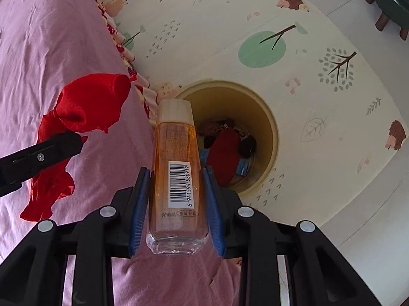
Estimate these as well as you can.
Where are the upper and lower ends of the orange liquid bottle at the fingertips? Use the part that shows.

172,99 and 180,254

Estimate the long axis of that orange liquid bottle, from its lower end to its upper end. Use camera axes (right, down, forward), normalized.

x=-0.13, y=-0.77, z=0.63

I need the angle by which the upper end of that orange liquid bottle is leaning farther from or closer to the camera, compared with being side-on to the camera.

farther from the camera by 39 degrees

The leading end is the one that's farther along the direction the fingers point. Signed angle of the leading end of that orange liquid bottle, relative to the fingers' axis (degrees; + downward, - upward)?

-26

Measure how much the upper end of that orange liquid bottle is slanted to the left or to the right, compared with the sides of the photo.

to the left by 3 degrees

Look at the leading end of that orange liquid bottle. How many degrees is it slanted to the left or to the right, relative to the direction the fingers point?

to the left by 2 degrees

